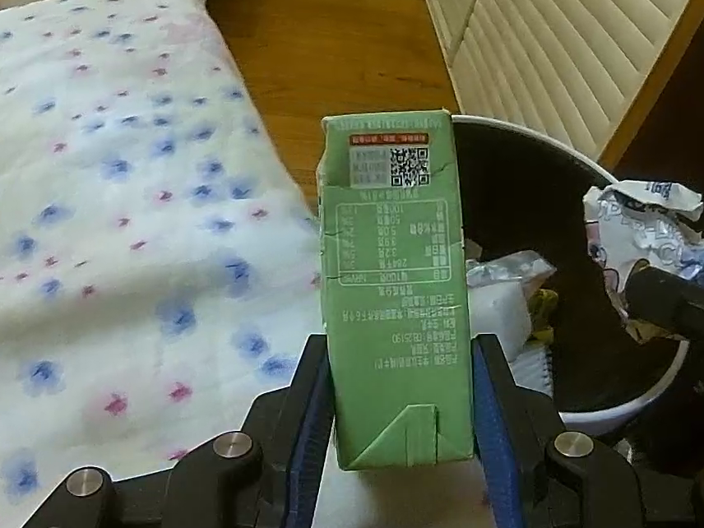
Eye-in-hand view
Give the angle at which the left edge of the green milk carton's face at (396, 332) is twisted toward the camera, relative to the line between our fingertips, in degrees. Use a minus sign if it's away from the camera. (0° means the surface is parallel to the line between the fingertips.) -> -1
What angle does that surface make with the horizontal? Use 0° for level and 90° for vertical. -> 37 degrees
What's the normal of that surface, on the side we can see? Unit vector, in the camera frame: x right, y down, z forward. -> x=-0.10, y=-0.10, z=-0.99
